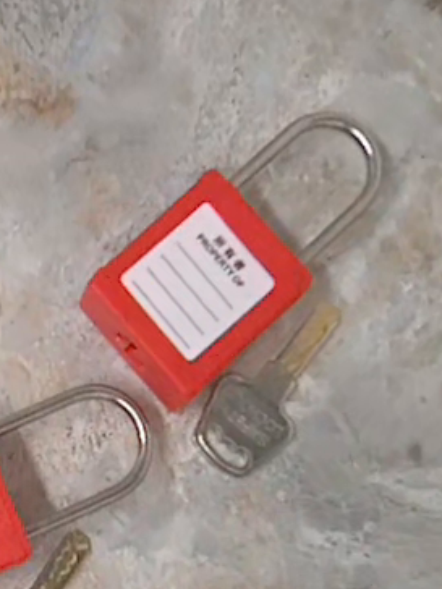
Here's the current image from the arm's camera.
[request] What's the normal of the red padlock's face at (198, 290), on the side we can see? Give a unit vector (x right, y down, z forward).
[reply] x=0.24, y=-0.29, z=-0.93
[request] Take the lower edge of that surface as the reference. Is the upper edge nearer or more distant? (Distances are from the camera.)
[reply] more distant
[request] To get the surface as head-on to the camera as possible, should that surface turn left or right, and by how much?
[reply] turn it left by 13 degrees
